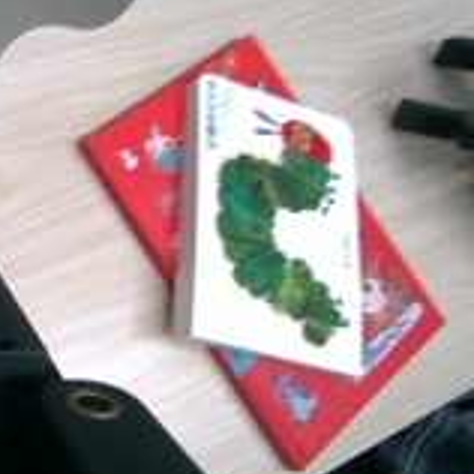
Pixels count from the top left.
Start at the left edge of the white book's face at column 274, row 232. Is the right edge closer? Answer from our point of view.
No
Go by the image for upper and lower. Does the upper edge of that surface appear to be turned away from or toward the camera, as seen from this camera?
Away
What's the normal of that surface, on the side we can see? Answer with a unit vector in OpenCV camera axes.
x=0.71, y=-0.24, z=-0.66
